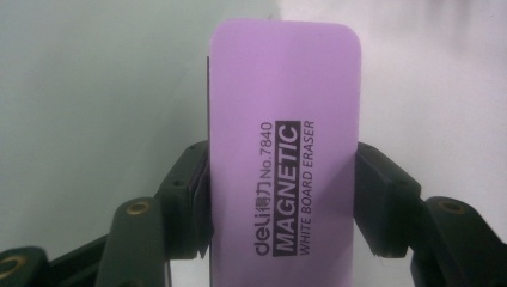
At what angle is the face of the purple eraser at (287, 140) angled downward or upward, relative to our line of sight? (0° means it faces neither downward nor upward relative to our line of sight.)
upward by 5°
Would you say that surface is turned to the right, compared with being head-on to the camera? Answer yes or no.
yes
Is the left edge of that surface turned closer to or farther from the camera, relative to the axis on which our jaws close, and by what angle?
closer to the camera by 4°
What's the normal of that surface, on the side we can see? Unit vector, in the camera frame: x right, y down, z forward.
x=0.08, y=-0.07, z=-0.99
